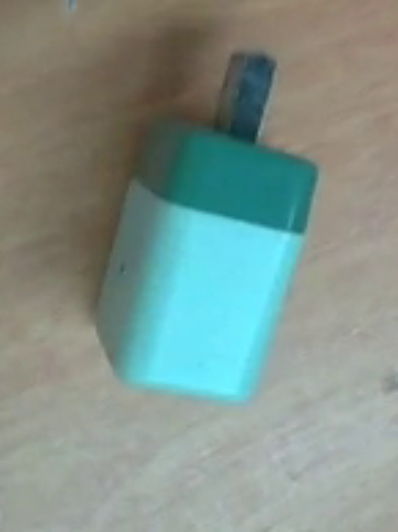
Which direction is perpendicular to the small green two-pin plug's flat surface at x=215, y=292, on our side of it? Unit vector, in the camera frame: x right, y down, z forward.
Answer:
(0.17, 0.22, -0.96)
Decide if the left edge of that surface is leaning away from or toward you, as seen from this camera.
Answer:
Toward.
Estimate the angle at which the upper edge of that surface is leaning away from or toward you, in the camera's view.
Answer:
Toward by 14°.
